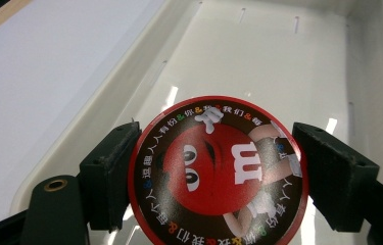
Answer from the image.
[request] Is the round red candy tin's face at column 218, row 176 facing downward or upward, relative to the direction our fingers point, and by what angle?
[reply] up by 42°
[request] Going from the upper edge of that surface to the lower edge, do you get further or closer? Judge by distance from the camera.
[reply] closer
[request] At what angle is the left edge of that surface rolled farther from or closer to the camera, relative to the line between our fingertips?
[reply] 0°
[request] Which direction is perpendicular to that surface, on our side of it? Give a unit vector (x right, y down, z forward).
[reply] [-0.03, -0.41, -0.91]
